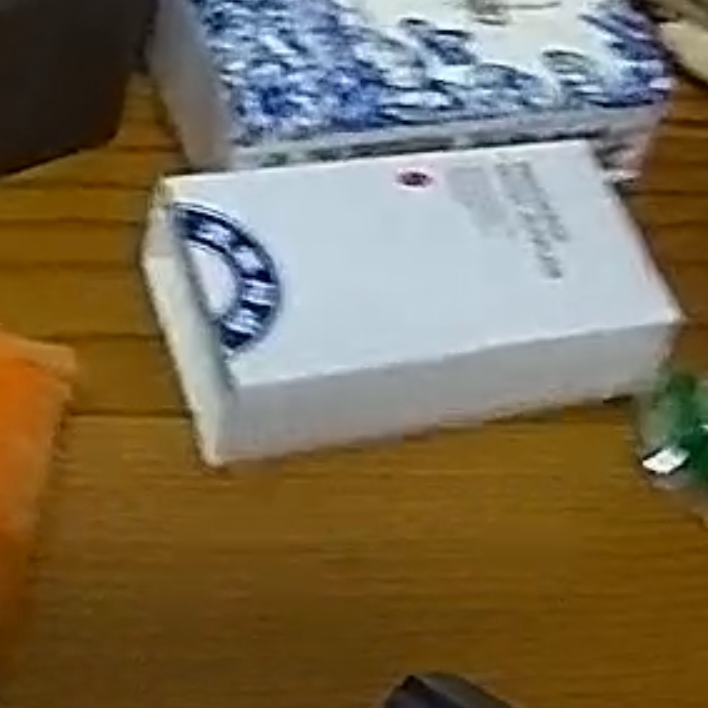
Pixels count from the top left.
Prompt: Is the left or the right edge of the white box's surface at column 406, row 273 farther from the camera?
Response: The right edge.

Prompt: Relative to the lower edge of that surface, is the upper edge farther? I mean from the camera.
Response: Yes.

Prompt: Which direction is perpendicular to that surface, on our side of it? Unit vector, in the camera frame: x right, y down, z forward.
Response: [0.27, -0.54, -0.80]

